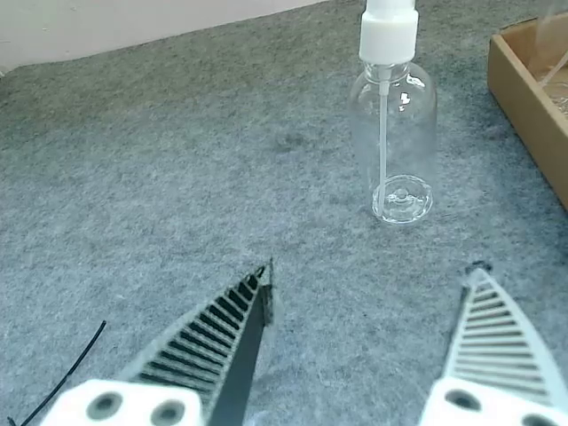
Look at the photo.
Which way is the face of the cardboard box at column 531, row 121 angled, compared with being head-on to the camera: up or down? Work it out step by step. Normal (right, down, forward): (-0.96, 0.21, 0.17)
Result: Down.
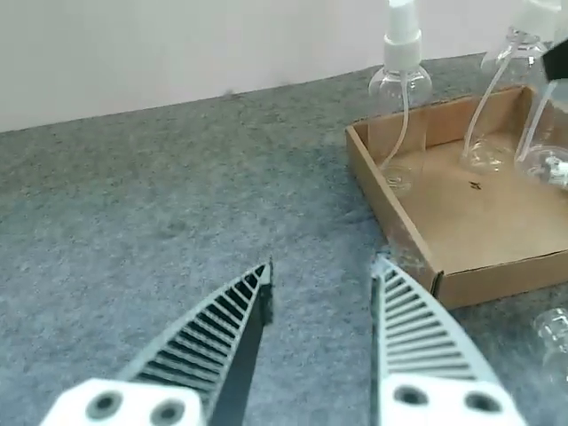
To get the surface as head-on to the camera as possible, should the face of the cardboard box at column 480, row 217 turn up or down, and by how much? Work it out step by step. Normal (right, down, forward): (-0.13, -0.69, -0.71)
Result: Turn it down by 44 degrees.
